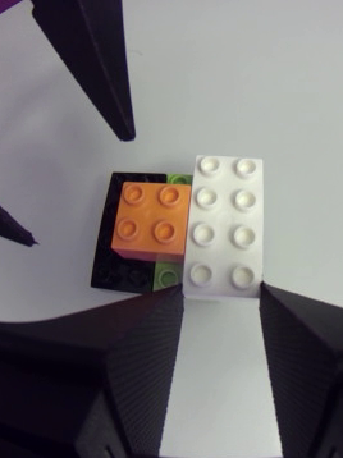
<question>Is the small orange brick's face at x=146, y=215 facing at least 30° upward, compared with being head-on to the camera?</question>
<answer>no</answer>
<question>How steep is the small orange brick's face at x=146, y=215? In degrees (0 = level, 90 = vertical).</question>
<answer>2°</answer>
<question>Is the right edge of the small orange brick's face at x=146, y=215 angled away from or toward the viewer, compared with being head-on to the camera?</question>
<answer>toward</answer>
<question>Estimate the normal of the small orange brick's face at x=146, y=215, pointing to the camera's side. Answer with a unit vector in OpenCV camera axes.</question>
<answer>(-0.15, -0.29, -0.94)</answer>
